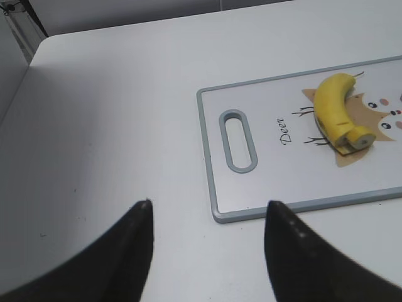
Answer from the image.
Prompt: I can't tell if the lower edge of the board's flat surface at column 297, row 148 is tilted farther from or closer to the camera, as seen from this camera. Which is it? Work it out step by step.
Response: Normal (right, down, forward): x=-0.12, y=-0.59, z=-0.80
Result: closer to the camera

